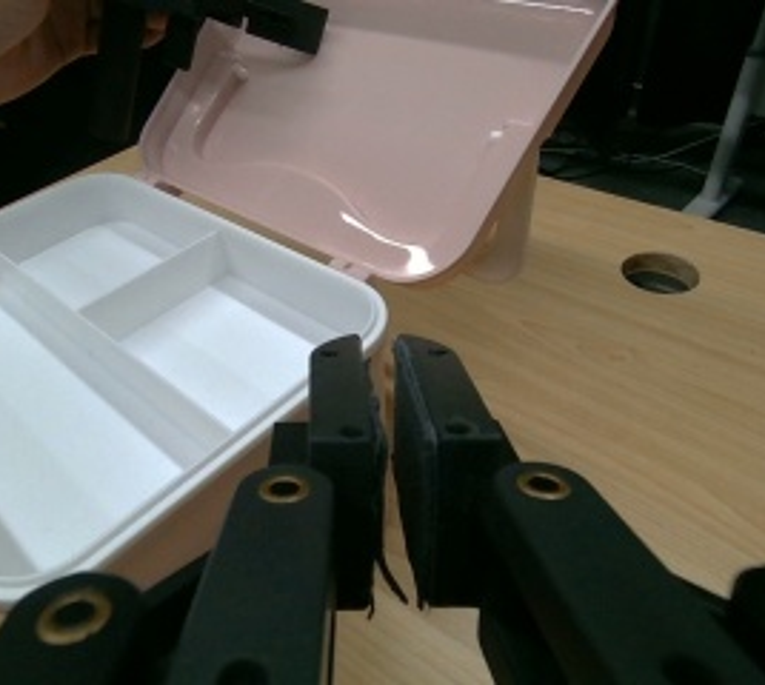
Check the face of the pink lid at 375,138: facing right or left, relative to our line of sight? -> left
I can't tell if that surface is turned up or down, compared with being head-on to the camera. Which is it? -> up
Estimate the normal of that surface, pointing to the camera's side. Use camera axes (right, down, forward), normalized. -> (-0.39, -0.24, -0.89)
